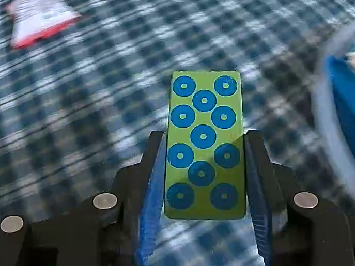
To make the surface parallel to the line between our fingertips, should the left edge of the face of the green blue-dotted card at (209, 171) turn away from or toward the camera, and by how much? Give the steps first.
Normal (right, down, forward): [-0.03, -0.25, -0.97]
Line between the fingertips: [1.00, 0.01, -0.08]
Result: Turn it away from the camera by 2 deg
